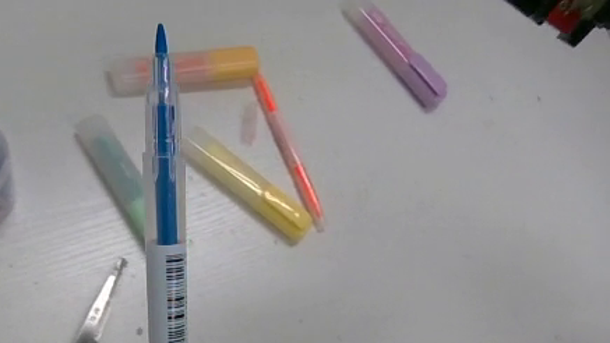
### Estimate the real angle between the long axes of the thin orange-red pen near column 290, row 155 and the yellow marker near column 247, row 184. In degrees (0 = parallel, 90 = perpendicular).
29 deg

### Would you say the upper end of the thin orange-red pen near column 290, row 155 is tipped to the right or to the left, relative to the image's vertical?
left

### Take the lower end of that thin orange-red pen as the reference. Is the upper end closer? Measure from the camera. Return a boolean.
false

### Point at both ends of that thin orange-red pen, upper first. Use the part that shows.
column 254, row 75 and column 324, row 230

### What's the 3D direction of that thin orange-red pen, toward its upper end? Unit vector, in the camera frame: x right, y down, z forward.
[-0.42, -0.87, 0.27]

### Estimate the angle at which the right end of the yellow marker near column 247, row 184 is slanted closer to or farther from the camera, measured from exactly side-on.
7 deg closer

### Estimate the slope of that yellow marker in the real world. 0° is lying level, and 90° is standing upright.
5 deg

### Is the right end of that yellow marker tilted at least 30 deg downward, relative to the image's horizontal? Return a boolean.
true

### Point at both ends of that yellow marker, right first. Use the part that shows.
column 307, row 232 and column 185, row 135

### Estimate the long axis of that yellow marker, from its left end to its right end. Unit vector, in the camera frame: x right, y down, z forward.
[0.78, 0.62, -0.05]

